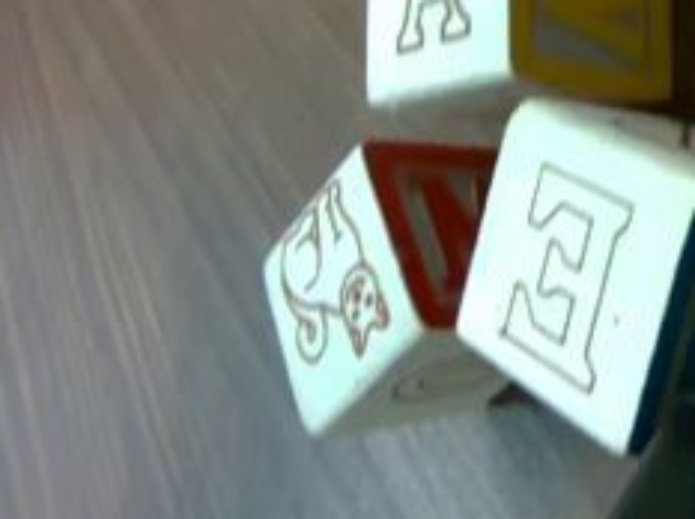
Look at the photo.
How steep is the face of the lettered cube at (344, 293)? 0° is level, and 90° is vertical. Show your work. Normal (right, down, forward): (-0.85, 0.01, -0.52)
Up: (-0.86, 0.00, -0.52)
Result: 0 degrees
